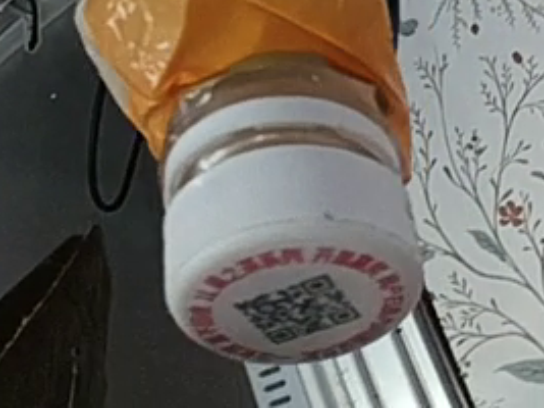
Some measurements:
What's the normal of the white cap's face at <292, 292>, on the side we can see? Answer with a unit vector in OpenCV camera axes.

(0.02, 0.72, -0.69)

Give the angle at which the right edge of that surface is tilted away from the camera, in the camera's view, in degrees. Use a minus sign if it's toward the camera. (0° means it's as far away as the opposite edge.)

4

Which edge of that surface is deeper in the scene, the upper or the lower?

The lower edge

